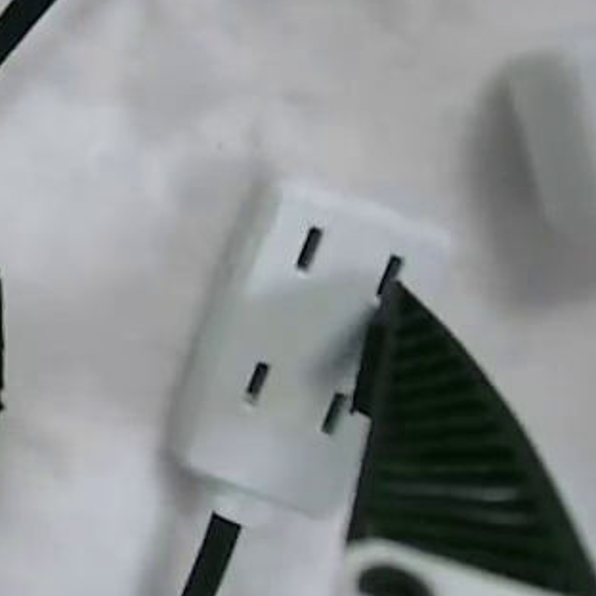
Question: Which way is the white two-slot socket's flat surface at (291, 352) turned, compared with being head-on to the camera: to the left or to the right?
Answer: right

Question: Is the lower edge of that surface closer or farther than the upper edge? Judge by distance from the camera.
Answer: farther

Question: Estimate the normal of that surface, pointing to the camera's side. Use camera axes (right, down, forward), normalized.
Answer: [0.16, 0.26, -0.95]

